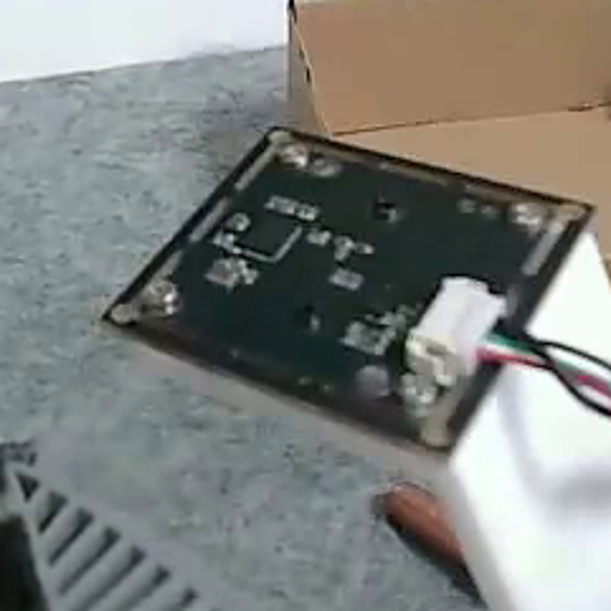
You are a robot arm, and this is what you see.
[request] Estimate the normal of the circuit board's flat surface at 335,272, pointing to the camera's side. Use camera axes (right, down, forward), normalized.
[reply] [-0.09, -0.70, -0.71]
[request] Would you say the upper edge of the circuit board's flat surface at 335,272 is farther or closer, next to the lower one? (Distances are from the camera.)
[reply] farther
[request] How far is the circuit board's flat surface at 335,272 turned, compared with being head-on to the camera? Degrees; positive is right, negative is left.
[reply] -6
